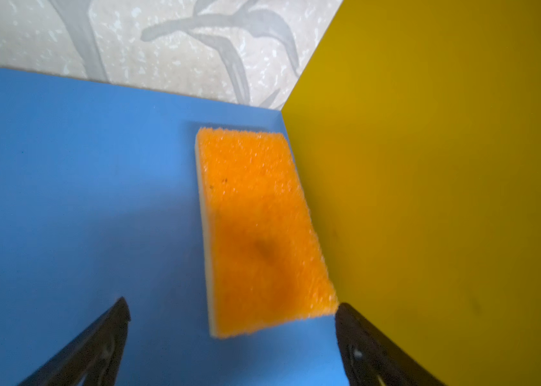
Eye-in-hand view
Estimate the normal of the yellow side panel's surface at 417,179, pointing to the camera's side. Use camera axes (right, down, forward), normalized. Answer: (-0.89, -0.02, -0.46)
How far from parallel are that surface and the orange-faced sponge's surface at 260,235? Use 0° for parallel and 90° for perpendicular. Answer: 88 degrees
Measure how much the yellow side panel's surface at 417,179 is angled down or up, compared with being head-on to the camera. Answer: up by 3 degrees
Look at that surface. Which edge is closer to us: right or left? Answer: right
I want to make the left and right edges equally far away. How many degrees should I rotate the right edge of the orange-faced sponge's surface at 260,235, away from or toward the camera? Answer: turn it toward the camera by 22 degrees
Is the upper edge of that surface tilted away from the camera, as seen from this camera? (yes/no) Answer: yes
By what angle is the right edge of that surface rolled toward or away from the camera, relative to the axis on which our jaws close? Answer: away by 14 degrees
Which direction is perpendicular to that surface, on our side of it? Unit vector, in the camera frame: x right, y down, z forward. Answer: (0.40, -0.43, -0.81)
